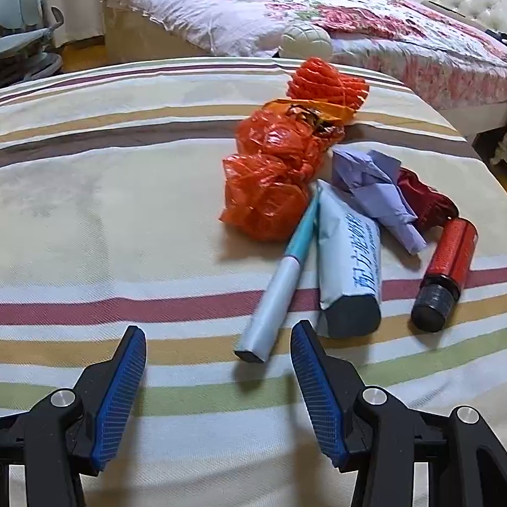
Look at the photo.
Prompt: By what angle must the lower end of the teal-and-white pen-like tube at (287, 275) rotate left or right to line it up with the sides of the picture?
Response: Turn it 23° right.

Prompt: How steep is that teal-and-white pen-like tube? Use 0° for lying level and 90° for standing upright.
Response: 3°.

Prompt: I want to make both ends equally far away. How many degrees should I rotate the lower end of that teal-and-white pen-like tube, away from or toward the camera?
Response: Turn it 42° away from the camera.

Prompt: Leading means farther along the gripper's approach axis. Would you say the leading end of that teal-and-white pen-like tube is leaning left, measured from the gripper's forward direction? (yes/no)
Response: No.

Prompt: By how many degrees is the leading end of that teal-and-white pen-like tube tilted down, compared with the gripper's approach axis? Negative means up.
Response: -34

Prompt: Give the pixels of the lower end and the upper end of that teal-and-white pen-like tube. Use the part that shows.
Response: (248, 362) and (322, 186)

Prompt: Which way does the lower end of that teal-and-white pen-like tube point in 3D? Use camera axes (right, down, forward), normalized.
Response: (-0.37, 0.68, -0.63)

